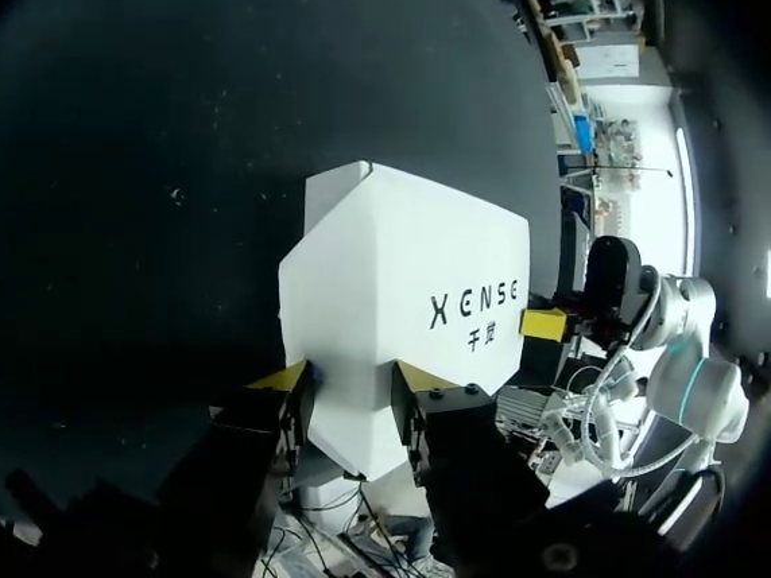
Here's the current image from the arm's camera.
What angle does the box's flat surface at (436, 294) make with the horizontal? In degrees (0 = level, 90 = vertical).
1°.

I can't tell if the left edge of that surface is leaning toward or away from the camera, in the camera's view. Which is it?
Toward.

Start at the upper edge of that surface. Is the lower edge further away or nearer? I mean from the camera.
Further away.

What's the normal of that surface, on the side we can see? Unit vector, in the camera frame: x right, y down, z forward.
(0.71, 0.14, -0.69)

